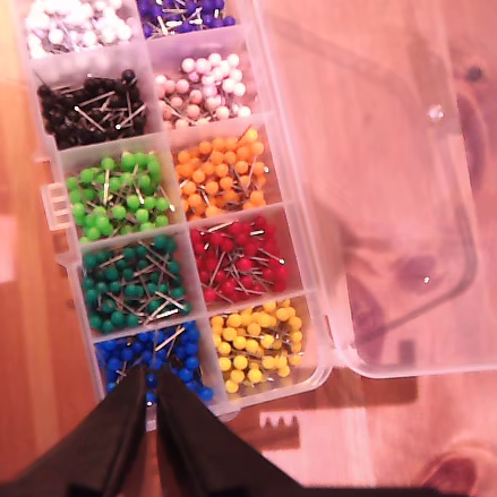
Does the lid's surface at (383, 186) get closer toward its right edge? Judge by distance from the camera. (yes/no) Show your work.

Normal (right, down, forward): [0.31, -0.11, -0.94]
Result: No

